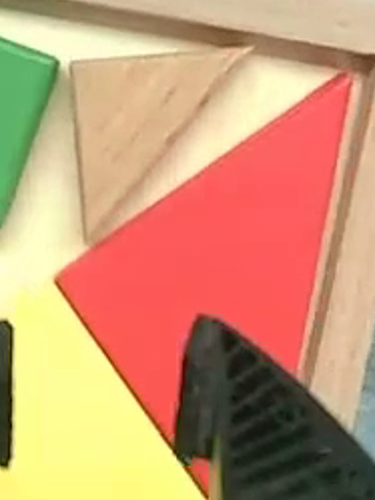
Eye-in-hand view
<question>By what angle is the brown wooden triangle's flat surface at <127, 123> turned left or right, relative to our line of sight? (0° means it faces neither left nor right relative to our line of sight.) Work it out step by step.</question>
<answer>Normal (right, down, forward): x=-0.05, y=0.20, z=-0.98
Result: left by 7°</answer>
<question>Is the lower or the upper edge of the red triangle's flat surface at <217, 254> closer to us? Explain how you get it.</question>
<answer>Normal (right, down, forward): x=0.01, y=0.18, z=-0.98
Result: upper</answer>
